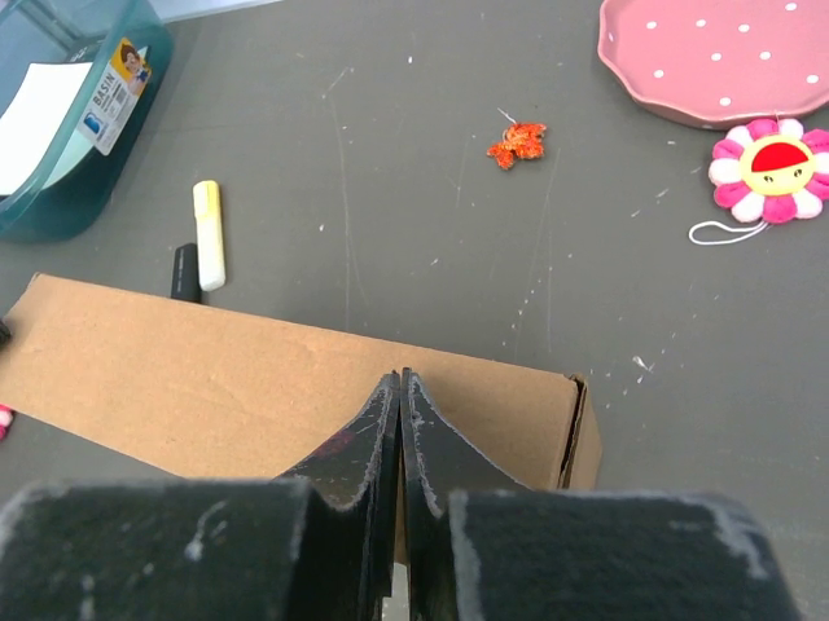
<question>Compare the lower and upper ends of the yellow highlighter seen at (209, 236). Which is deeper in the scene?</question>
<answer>upper</answer>
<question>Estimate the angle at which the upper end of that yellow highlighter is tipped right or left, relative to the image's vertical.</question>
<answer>4 degrees left</answer>
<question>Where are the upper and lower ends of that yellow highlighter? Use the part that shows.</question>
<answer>(205, 180) and (213, 290)</answer>
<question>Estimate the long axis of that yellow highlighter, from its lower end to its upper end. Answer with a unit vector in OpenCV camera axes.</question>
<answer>[-0.23, -0.89, 0.41]</answer>
